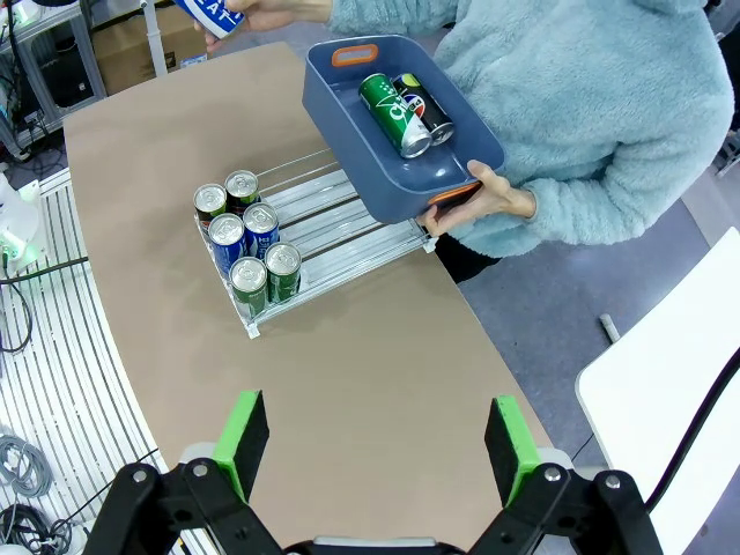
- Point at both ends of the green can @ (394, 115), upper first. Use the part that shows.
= (366, 78) and (421, 154)
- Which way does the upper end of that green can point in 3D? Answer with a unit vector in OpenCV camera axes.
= [-0.48, -0.85, 0.21]
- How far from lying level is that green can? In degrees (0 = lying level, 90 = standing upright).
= 2 degrees
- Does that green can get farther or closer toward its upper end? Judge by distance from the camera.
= farther
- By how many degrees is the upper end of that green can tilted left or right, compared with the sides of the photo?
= left by 36 degrees
